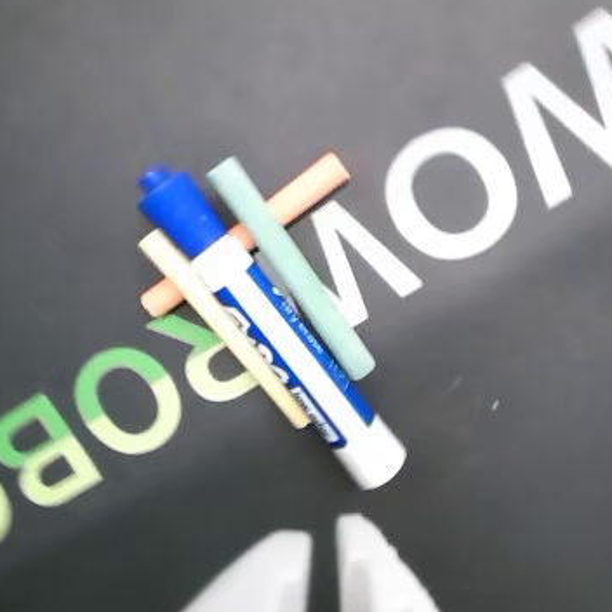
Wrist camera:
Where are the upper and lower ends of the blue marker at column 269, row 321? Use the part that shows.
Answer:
column 150, row 169 and column 391, row 478
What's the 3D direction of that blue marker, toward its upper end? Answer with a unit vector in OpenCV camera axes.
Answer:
(-0.59, -0.78, -0.22)
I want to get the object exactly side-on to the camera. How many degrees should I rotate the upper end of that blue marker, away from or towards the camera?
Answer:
turn it away from the camera by 13 degrees
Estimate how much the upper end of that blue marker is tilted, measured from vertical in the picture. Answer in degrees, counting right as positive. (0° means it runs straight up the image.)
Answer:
-38
